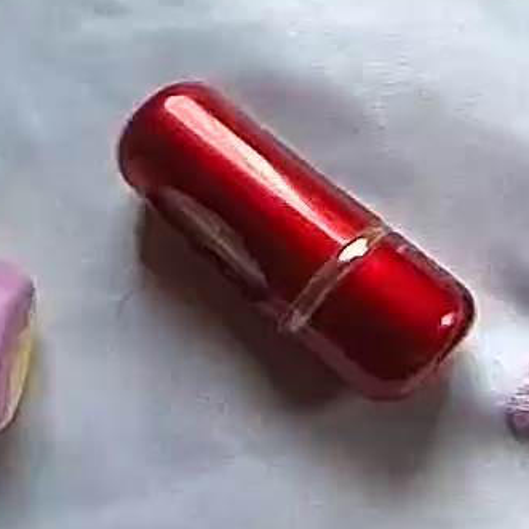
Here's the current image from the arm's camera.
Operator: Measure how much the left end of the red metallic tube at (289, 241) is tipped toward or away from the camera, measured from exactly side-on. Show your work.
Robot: Ends: left (138, 107); right (444, 367)
Axis, right to left (right, down, forward): [-0.71, -0.66, 0.25]
Result: 15° away from the camera
